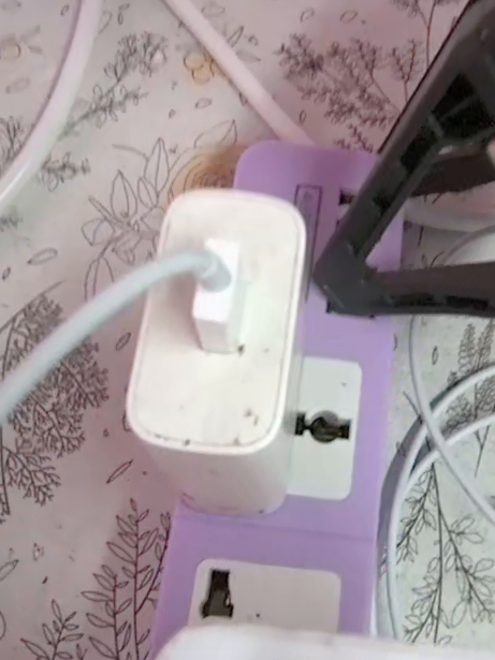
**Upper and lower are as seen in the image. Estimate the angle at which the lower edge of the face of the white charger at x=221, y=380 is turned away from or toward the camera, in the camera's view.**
toward the camera by 13°

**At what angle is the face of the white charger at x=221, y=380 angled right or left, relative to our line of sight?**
left by 7°

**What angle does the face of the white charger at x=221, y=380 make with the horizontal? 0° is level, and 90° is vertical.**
7°

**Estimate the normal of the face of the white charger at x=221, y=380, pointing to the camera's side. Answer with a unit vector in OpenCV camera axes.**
x=-0.08, y=-0.28, z=-0.96

